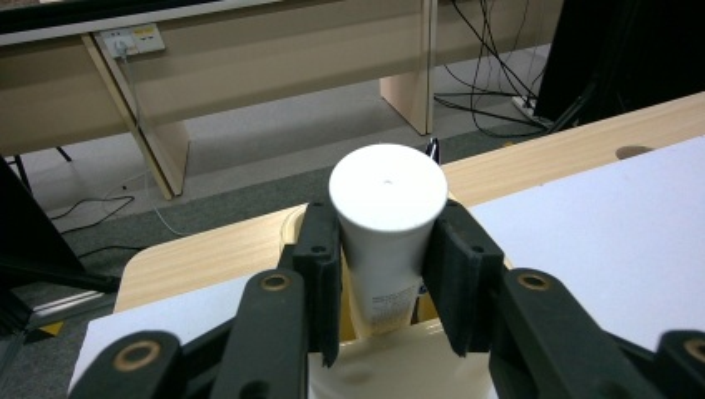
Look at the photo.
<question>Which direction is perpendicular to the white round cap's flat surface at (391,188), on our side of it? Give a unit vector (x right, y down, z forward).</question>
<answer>(-0.03, -0.61, -0.79)</answer>
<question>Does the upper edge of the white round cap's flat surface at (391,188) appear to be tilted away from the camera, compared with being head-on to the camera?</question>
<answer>yes</answer>
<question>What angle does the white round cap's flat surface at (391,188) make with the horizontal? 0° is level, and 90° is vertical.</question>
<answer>13 degrees</answer>
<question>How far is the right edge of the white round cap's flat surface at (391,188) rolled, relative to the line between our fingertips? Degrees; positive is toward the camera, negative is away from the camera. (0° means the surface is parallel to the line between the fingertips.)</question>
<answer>2</answer>
